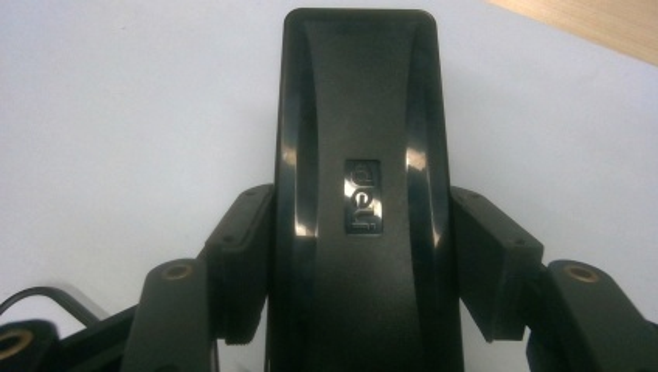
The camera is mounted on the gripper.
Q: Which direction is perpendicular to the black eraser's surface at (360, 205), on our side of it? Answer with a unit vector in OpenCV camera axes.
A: x=-0.02, y=-0.24, z=-0.97
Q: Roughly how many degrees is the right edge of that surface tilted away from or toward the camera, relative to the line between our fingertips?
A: Toward the camera by 2 degrees.
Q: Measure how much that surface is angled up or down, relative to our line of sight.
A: Up by 11 degrees.
